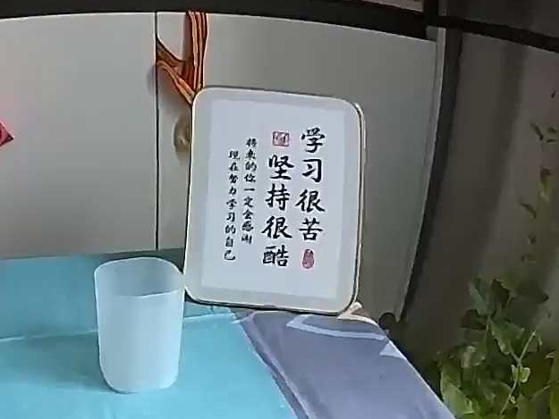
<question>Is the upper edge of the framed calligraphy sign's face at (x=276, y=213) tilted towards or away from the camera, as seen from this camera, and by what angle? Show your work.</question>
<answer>Normal (right, down, forward): [0.11, -0.10, -0.99]
Result: 5 degrees away from the camera.</answer>
